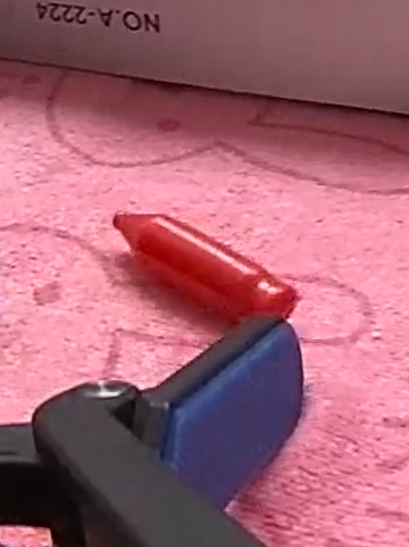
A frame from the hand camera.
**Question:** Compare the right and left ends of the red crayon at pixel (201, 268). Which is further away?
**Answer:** the left end

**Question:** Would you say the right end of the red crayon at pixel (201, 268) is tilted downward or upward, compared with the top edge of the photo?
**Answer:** downward

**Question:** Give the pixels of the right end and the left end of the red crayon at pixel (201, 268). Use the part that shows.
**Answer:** (289, 316) and (113, 218)

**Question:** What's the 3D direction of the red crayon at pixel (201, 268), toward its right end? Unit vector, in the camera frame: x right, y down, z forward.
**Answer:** x=0.74, y=0.40, z=-0.54

